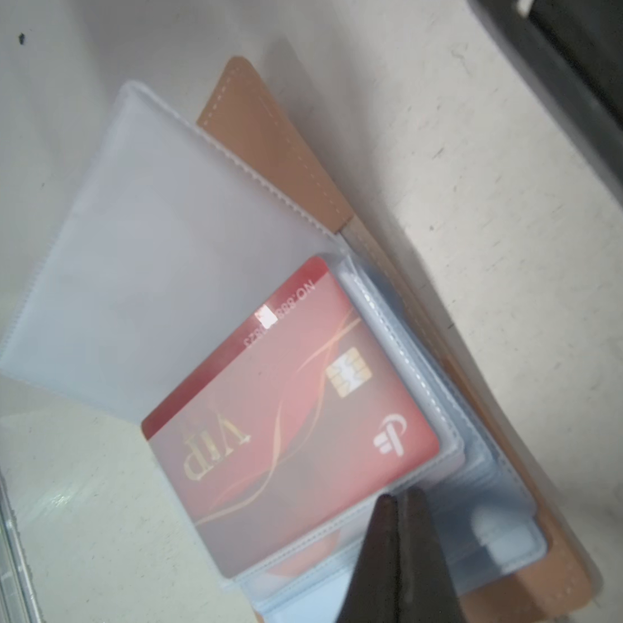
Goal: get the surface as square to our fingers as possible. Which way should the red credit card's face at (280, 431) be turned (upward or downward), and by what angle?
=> Turn it 22° down.
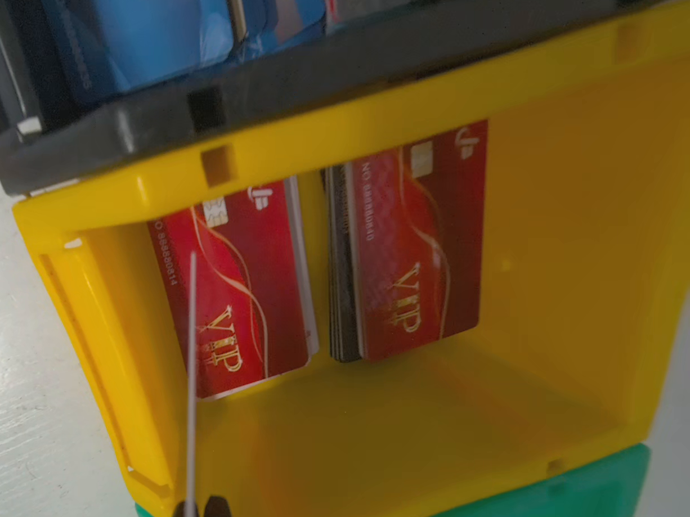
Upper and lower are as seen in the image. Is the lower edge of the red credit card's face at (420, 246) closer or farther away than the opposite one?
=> Farther away.
